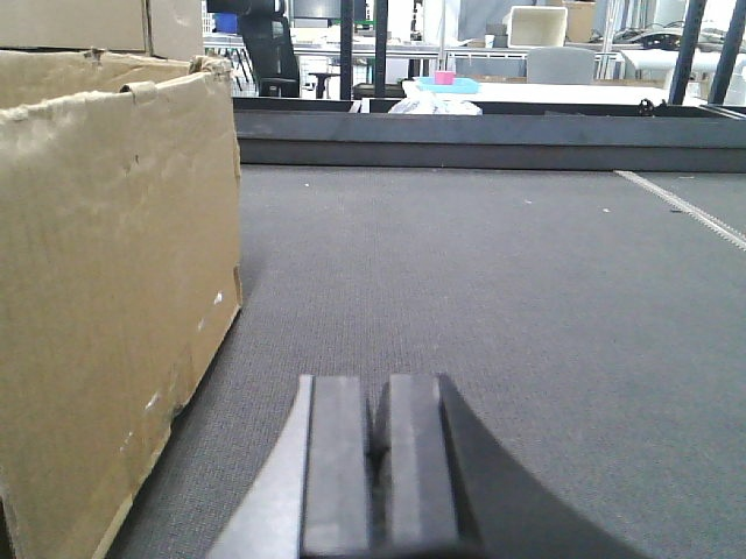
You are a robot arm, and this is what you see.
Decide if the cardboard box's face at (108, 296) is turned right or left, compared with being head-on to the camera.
right

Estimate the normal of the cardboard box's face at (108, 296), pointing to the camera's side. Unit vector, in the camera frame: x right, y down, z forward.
(1.00, 0.06, -0.02)

